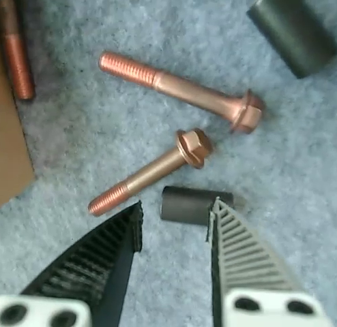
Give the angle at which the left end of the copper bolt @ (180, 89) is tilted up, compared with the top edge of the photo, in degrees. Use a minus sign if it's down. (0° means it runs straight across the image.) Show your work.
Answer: Ends: left (100, 58); right (260, 119)
Result: 21
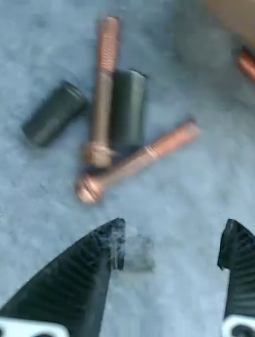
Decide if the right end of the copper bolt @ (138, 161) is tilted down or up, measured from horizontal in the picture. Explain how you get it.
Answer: Ends: right (198, 126); left (78, 197)
Result: up
